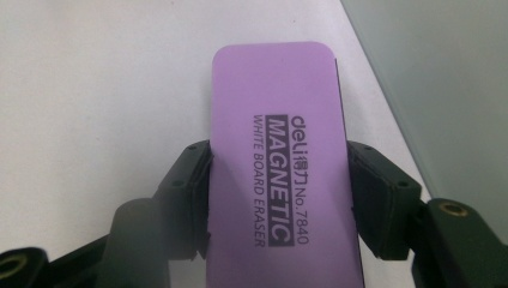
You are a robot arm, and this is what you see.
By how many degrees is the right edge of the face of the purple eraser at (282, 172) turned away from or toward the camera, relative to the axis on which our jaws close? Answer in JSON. {"direction": "toward", "degrees": 4}
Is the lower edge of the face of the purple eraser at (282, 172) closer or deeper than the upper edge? closer
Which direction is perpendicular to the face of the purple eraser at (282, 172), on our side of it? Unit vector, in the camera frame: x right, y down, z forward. [-0.06, -0.27, -0.96]
